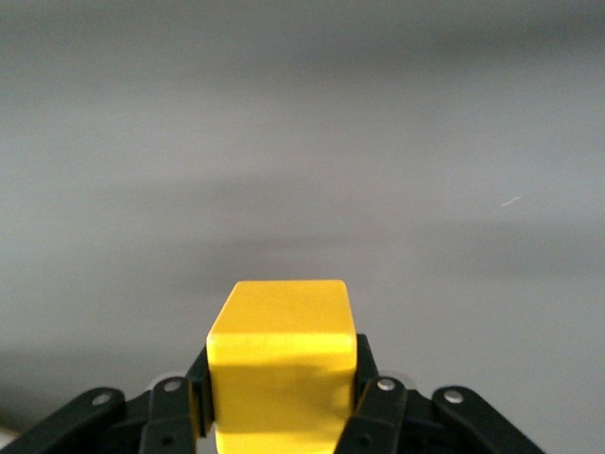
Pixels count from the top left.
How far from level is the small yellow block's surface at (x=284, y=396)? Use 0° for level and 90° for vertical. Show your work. Normal (right, down, forward): (0.01, 0.19, -0.98)
Up: (-0.15, 0.32, -0.94)
Result: 12°.
